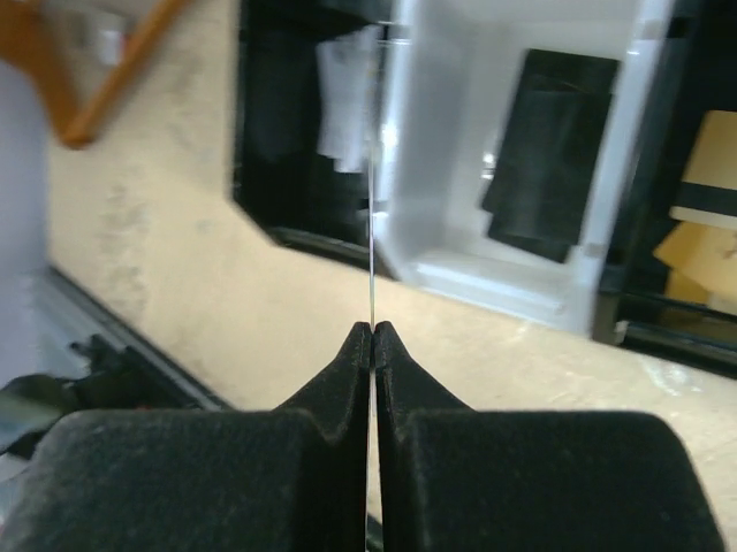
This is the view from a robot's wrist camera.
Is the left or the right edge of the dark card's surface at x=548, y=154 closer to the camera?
right
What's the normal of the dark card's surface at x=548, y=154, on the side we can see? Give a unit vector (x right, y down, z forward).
(-0.56, 0.18, -0.81)
